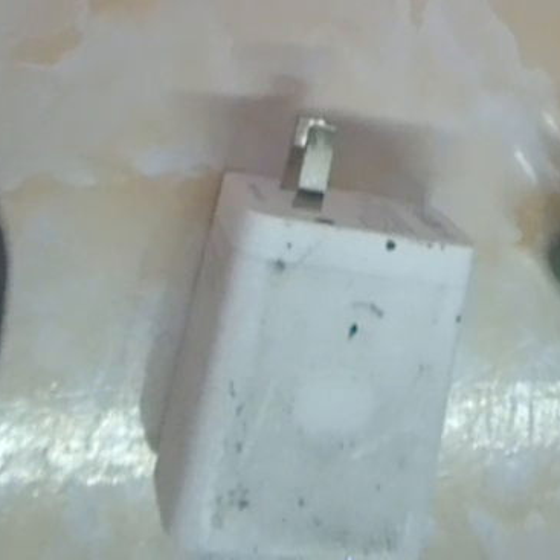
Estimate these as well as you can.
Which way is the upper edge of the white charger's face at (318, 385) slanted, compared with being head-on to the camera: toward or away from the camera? Toward.
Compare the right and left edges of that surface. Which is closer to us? The left edge.
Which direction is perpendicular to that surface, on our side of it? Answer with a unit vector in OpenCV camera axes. [0.22, 0.32, -0.92]
